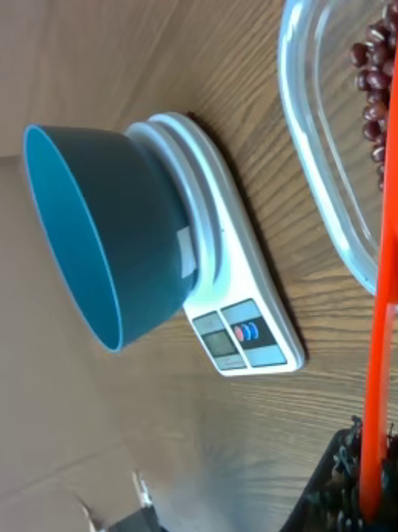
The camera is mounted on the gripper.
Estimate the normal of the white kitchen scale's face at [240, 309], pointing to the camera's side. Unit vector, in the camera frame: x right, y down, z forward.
x=-0.84, y=0.39, z=-0.38

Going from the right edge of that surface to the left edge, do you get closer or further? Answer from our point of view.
Further

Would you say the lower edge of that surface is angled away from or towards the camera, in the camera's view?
Away

